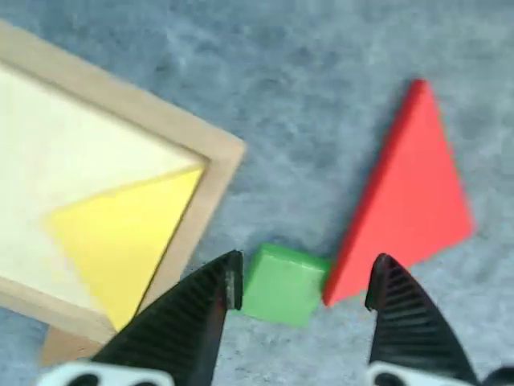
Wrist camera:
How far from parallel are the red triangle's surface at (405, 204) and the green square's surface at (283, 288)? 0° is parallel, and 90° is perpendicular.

3 degrees

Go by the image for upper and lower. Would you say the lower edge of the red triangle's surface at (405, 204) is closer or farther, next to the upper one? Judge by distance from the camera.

Farther

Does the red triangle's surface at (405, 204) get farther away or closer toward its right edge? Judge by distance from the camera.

Farther away

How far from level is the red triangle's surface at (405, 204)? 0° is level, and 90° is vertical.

6 degrees

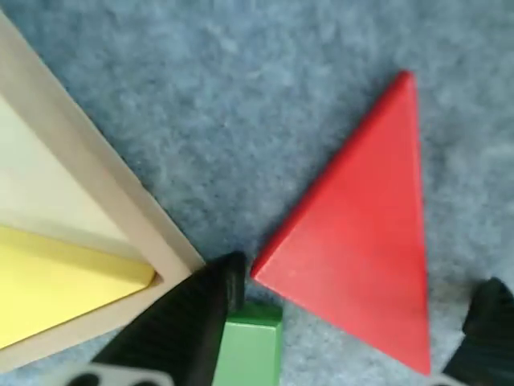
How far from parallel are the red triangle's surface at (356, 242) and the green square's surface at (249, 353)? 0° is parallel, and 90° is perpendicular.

2 degrees

